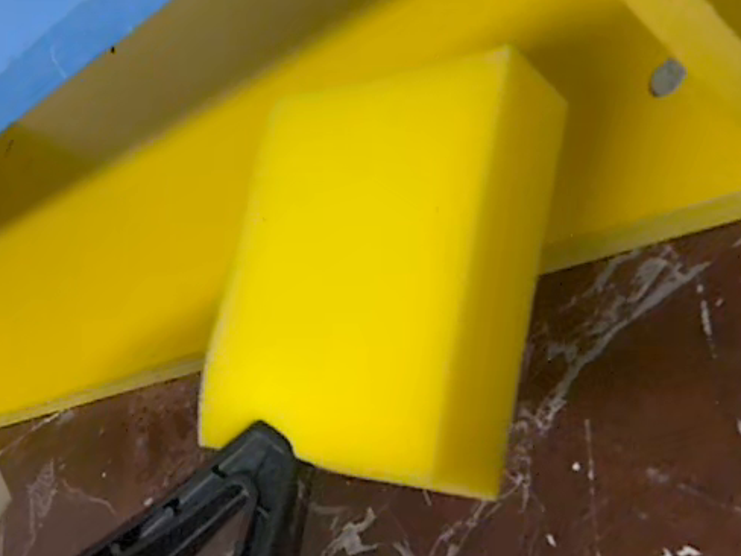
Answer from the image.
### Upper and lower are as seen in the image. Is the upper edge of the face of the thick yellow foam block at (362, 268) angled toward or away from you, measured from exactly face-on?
away

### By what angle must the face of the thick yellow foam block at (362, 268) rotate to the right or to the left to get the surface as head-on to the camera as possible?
turn it right by 36°

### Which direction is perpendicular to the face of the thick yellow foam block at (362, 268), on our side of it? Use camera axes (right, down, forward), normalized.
[-0.54, -0.39, -0.75]

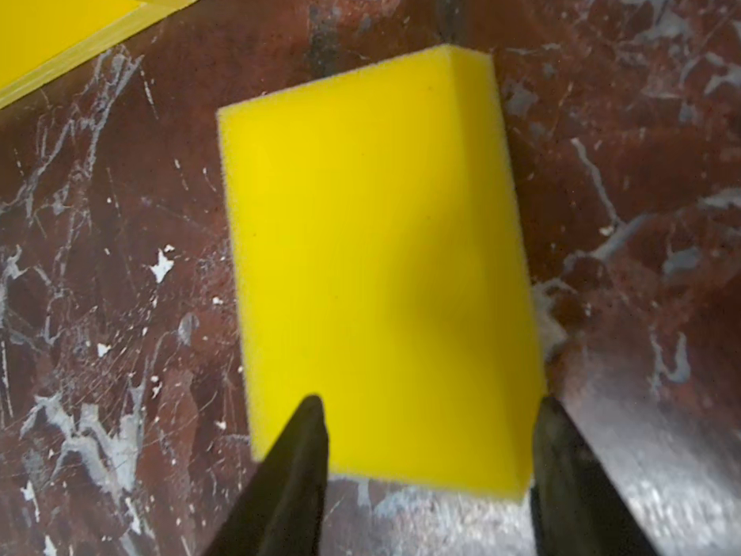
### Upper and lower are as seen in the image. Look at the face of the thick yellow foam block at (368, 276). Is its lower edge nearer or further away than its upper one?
further away

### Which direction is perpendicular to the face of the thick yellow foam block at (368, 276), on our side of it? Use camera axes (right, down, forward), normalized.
[-0.55, 0.23, -0.80]

